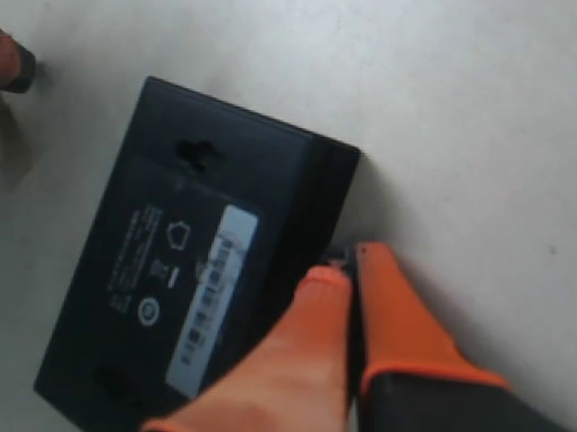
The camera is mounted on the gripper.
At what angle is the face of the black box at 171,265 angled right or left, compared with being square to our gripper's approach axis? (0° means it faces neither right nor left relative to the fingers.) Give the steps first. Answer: Normal (right, down, forward): (-0.53, -0.05, -0.84)
Fingers: (0.11, -0.48, 0.87)
Result: 30° left
